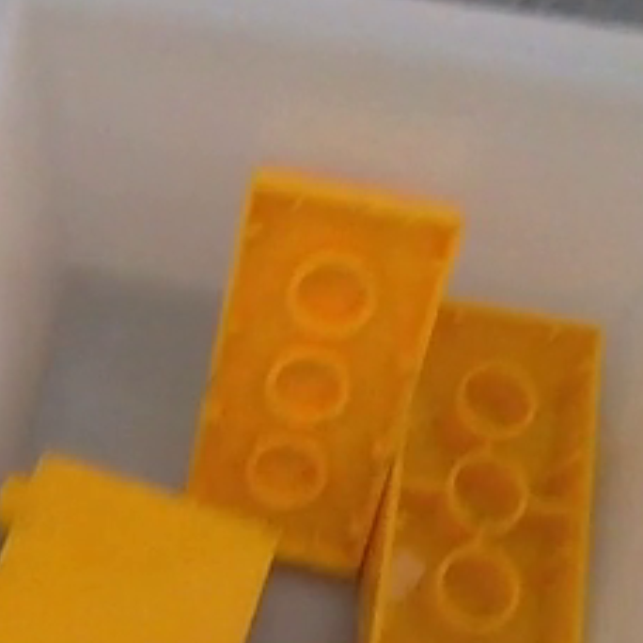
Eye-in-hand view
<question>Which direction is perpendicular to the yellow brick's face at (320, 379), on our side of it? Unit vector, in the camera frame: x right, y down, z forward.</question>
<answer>(-0.01, 0.35, -0.94)</answer>
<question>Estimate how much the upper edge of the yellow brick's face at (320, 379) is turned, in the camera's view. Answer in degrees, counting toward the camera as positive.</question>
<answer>23</answer>
